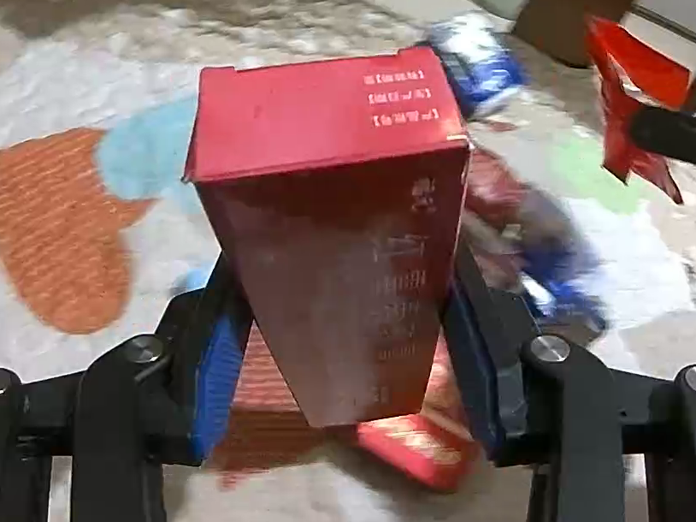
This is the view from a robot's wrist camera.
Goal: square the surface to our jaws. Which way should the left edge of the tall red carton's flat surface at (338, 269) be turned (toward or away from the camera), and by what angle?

Turn it away from the camera by 6°.

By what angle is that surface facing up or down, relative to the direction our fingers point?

Down by 24°.

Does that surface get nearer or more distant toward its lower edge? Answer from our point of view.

More distant.

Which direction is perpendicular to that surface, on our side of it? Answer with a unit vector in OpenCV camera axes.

x=0.11, y=0.82, z=-0.56

